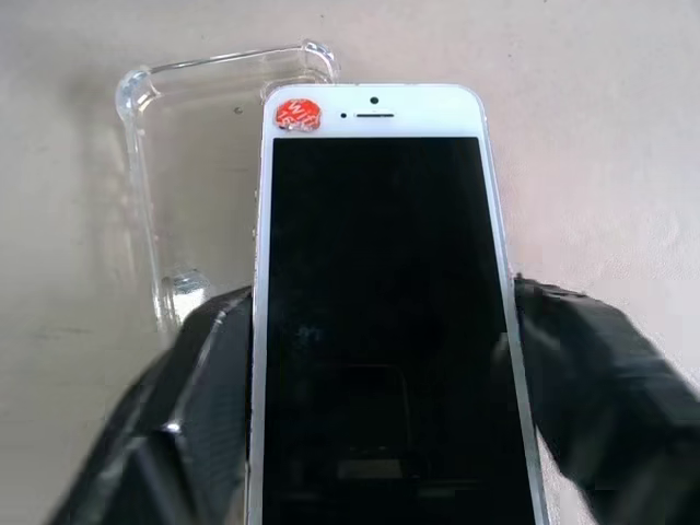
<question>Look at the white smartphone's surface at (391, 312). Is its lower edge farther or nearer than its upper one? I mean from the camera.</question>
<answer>nearer</answer>
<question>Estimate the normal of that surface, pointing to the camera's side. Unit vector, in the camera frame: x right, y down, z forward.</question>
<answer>(0.04, -0.37, -0.93)</answer>
